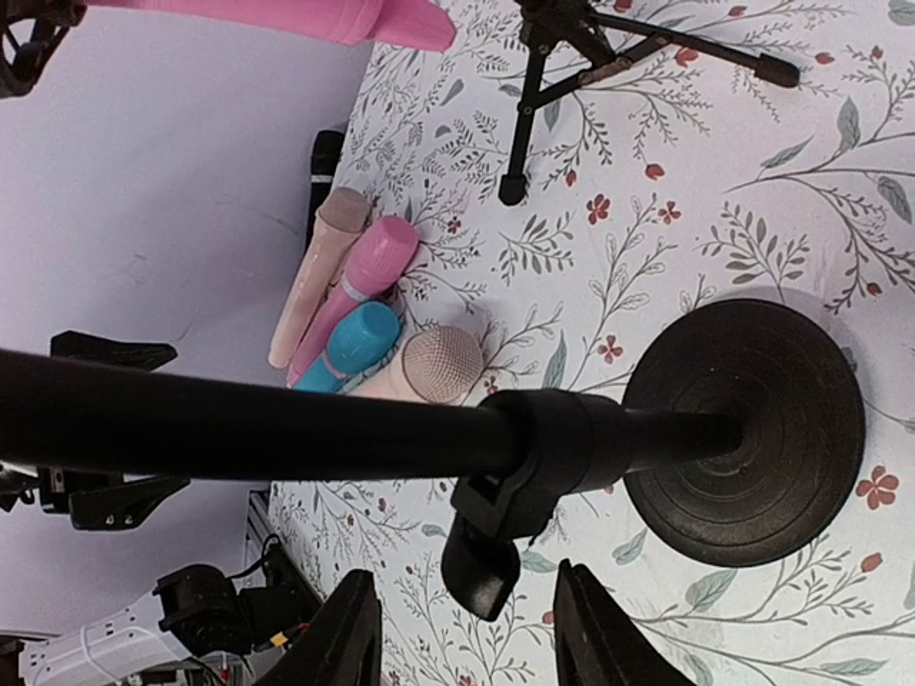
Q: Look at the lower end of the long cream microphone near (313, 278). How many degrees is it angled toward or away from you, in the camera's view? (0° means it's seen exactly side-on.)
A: 34 degrees away
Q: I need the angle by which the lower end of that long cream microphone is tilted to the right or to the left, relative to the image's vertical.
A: 25 degrees left
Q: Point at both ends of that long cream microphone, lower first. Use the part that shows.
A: (275, 367) and (355, 191)
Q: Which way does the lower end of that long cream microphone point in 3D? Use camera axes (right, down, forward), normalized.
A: (-0.51, 0.70, 0.50)
